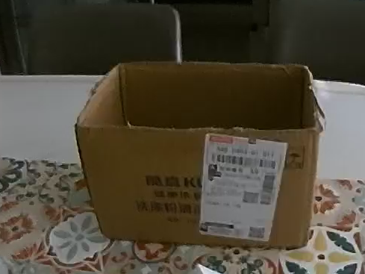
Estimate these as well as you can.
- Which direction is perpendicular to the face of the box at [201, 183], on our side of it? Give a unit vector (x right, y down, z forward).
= x=-0.16, y=0.53, z=-0.83
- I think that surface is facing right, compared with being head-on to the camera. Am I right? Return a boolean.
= false
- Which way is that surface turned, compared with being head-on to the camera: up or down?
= down
